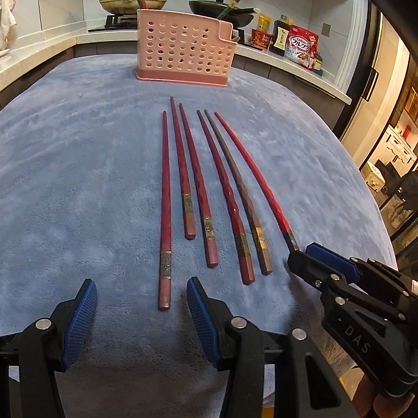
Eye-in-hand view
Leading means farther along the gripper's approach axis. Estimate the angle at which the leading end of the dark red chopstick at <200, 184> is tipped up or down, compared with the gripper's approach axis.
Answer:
Up by 42 degrees
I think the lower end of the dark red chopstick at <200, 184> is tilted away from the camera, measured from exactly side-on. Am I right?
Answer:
No
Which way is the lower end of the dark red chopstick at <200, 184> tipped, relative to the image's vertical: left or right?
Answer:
Right
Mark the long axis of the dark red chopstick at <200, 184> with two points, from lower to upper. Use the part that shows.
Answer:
<213, 267> and <179, 103>
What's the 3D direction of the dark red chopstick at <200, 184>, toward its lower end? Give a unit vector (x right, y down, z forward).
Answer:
(0.15, 0.80, -0.59)
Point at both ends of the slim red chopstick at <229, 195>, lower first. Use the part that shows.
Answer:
<249, 284> and <197, 110>
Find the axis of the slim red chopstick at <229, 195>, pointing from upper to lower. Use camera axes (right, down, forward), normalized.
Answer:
(0.16, 0.80, -0.58)
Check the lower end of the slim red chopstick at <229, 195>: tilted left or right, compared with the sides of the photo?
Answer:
Right
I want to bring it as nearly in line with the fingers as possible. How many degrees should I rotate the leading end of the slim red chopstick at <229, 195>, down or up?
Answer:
Turn it down by 42 degrees
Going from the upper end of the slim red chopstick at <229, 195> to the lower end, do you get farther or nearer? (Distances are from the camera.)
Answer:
Nearer
